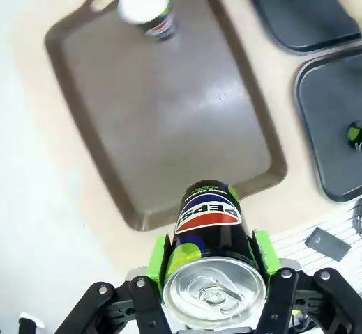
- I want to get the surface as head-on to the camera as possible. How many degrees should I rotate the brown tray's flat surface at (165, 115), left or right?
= turn it 9 degrees right
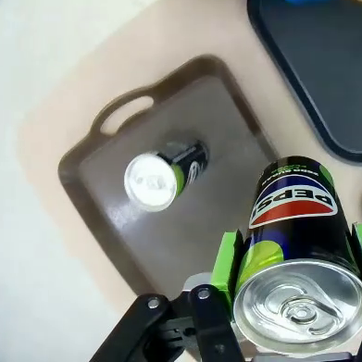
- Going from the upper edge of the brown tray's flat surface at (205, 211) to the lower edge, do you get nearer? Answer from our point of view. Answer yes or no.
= no
